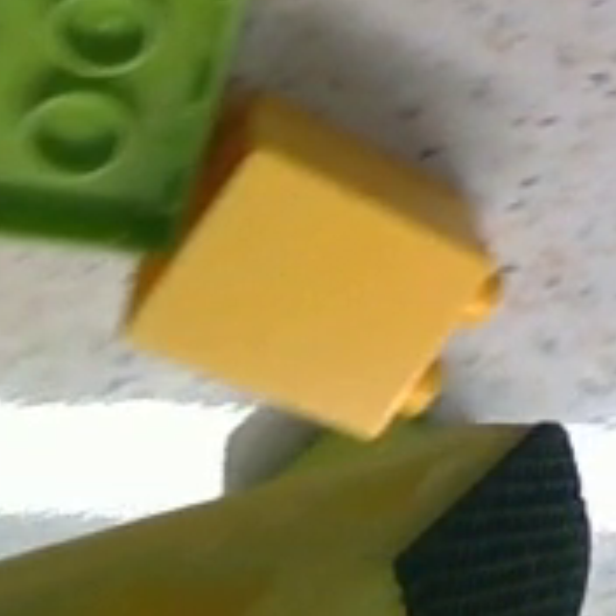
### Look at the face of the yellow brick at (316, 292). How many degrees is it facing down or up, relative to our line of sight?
down by 22 deg

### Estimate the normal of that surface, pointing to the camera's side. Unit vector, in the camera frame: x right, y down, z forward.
x=0.03, y=0.39, z=-0.92

